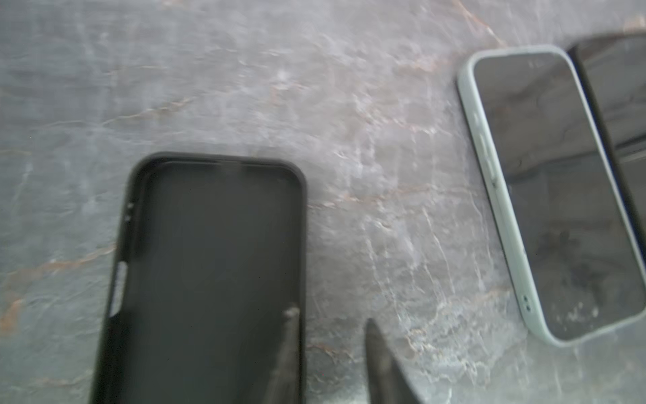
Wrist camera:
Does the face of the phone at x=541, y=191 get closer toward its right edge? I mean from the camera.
No
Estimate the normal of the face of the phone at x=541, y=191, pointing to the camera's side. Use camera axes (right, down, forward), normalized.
(0.11, -0.15, -0.98)
